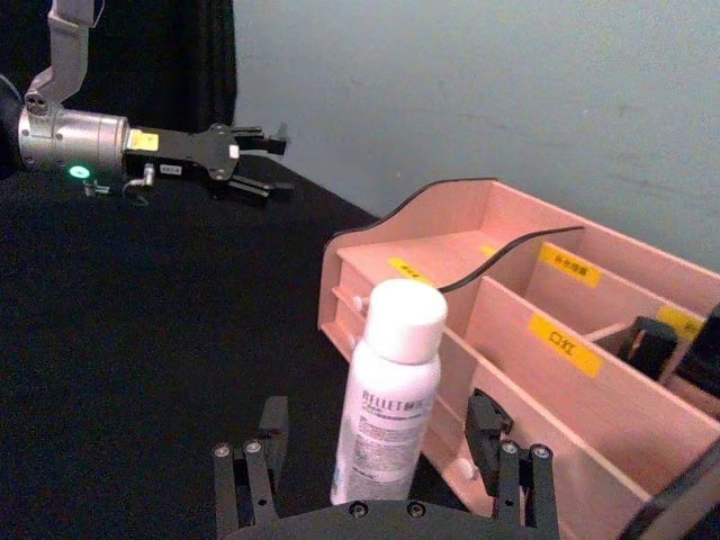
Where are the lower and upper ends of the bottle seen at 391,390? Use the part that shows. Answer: 364,513 and 415,280
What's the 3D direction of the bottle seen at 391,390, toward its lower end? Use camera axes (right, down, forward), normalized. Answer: (-0.14, 0.91, 0.40)
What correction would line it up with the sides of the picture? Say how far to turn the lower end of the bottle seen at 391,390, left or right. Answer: Turn it right by 12 deg
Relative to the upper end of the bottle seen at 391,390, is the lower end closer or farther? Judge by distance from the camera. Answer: Farther
